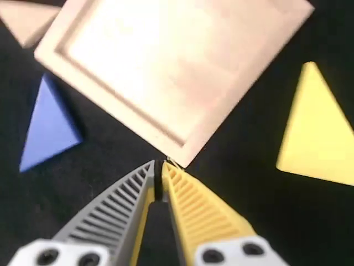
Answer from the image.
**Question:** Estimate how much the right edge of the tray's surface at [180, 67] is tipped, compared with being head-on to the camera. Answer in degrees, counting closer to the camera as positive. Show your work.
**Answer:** Normal (right, down, forward): [-0.03, 0.11, -0.99]
Result: 1

